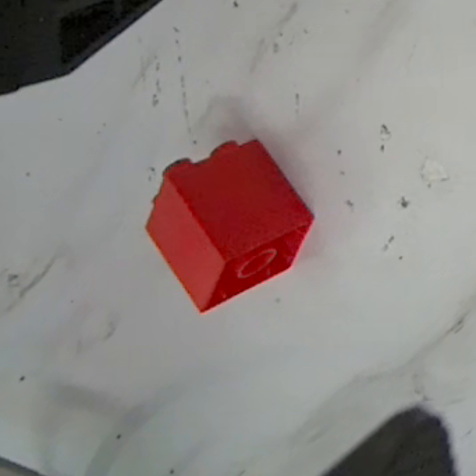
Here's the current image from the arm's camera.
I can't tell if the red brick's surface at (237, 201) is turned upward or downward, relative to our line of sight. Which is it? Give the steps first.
Normal (right, down, forward): [0.15, -0.46, -0.87]
Result: upward
